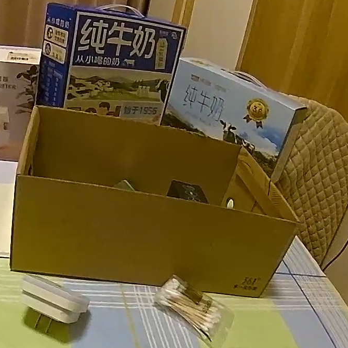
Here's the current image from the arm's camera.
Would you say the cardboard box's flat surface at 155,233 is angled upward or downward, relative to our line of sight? downward
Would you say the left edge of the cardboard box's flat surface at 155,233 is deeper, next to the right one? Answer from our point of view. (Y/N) N
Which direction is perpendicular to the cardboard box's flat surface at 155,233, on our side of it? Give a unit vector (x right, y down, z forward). (0.21, 0.49, -0.84)
